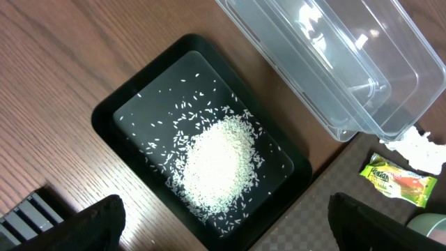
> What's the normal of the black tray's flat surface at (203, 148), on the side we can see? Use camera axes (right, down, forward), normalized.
x=0.14, y=-0.02, z=-0.99
